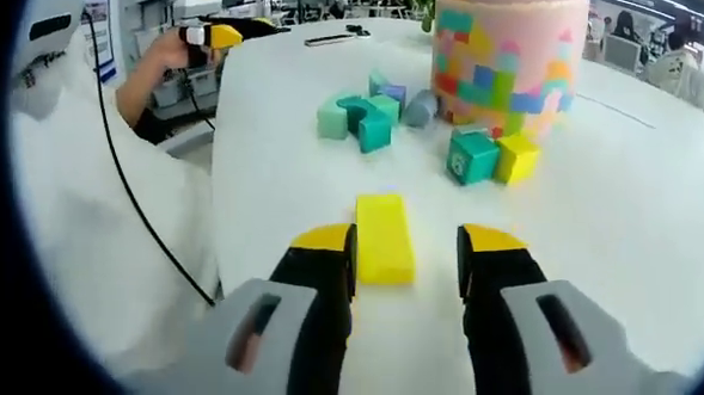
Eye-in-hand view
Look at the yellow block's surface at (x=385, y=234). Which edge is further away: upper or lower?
Upper
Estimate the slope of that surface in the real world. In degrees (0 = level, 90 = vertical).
1°
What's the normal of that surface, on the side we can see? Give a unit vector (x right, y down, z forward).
(-0.09, -0.72, -0.69)
